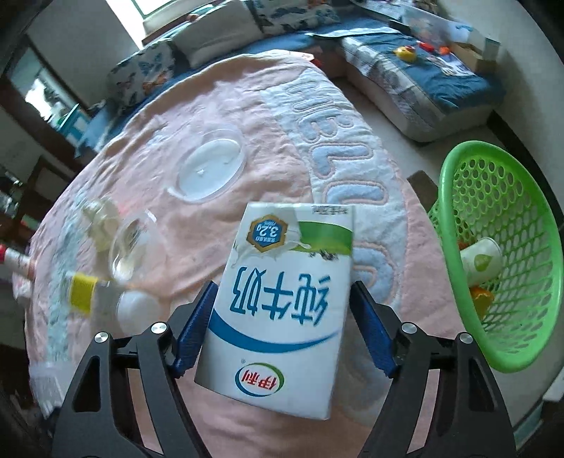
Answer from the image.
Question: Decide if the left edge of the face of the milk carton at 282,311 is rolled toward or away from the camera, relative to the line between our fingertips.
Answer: away

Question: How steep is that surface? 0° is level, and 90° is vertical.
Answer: 12 degrees

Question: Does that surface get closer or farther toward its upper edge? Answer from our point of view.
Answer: farther

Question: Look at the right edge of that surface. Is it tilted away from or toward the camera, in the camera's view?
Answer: toward

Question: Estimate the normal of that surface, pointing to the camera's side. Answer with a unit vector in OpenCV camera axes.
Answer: x=-0.20, y=-0.55, z=-0.81

